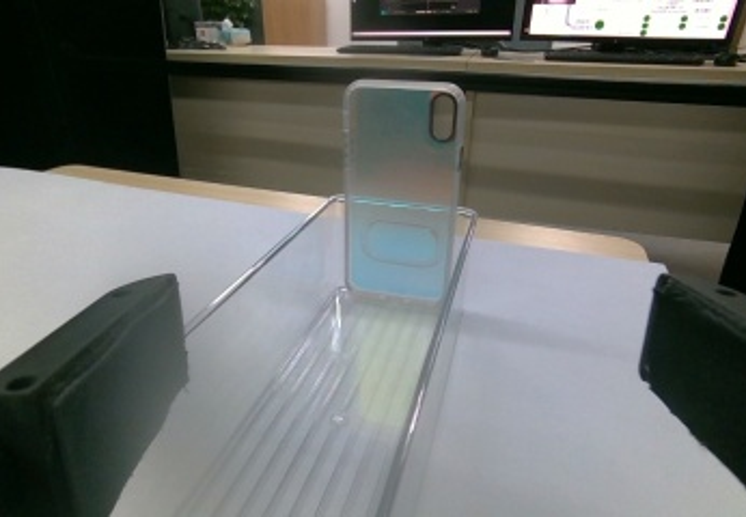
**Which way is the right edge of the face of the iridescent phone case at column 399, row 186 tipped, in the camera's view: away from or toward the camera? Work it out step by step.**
Normal (right, down, forward): x=-0.23, y=0.44, z=-0.87
Result: Toward the camera

